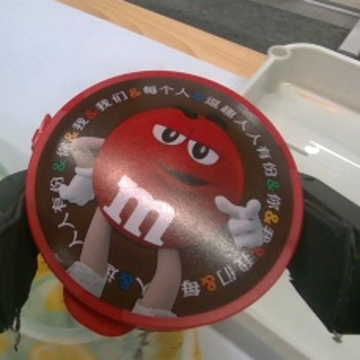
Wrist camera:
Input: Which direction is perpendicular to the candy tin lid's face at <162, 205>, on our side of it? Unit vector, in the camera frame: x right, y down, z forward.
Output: x=0.17, y=-0.34, z=-0.92
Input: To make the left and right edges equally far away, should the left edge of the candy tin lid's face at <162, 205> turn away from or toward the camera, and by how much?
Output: Turn it 7 deg away from the camera.
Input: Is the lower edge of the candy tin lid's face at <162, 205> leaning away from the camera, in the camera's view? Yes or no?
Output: No.
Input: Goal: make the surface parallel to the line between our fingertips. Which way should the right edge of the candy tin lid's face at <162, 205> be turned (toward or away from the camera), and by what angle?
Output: Turn it 1 deg toward the camera.
